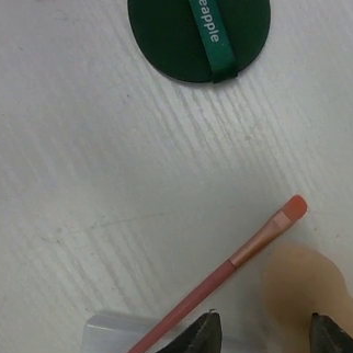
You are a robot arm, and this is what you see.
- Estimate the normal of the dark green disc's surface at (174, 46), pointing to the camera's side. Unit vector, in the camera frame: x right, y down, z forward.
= x=-0.31, y=0.08, z=-0.95
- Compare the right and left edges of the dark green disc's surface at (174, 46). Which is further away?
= Left
